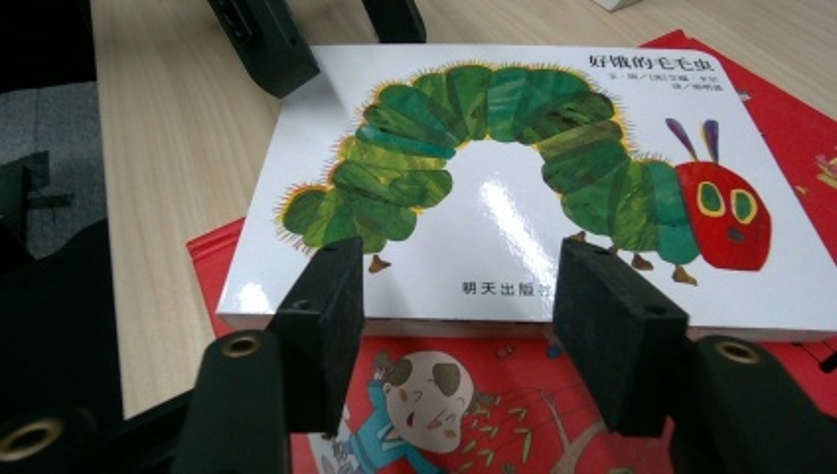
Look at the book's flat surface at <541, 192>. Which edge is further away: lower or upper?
The upper edge

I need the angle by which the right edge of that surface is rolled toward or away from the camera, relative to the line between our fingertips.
Toward the camera by 2 deg

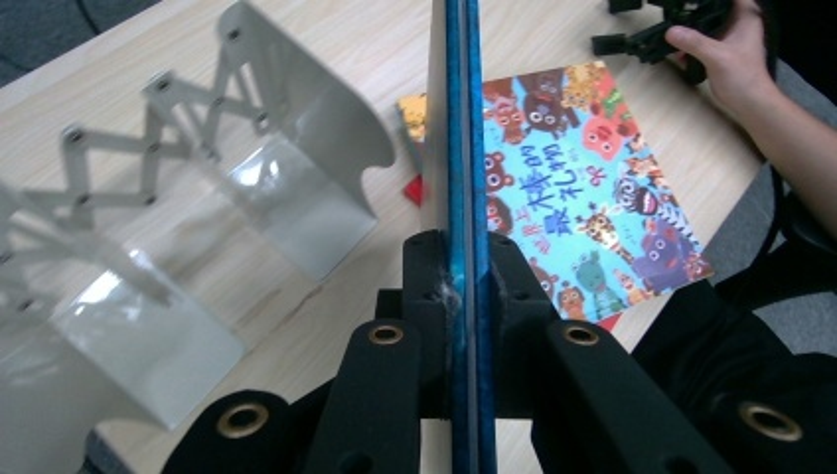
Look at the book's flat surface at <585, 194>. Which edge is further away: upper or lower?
The upper edge

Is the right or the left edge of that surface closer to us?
The left edge

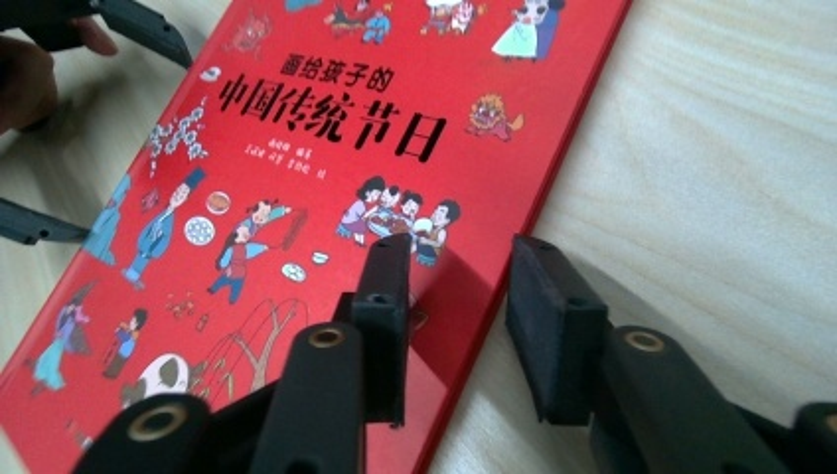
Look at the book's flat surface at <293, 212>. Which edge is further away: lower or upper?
The upper edge

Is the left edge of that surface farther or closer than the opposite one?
Farther

